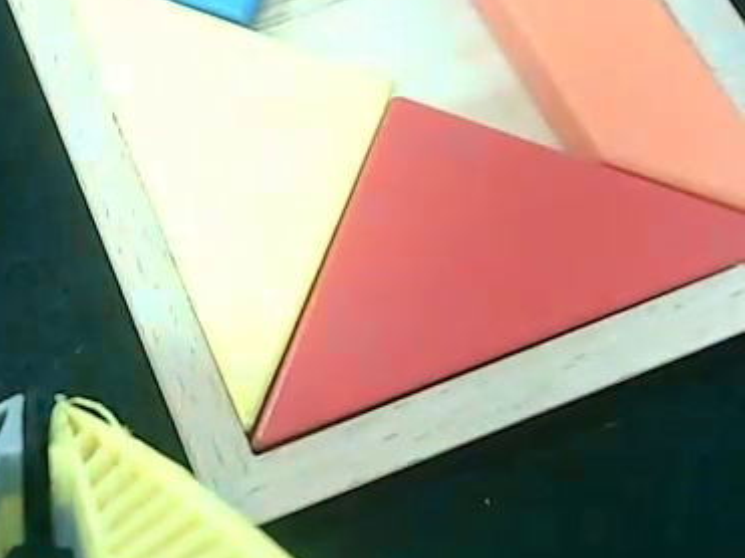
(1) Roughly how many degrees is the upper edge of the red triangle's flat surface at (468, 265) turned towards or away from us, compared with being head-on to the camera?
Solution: 18° away from us.
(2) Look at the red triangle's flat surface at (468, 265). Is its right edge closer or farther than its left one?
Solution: Farther.
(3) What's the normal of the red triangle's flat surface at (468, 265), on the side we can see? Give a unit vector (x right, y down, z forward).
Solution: (0.22, -0.29, -0.93)
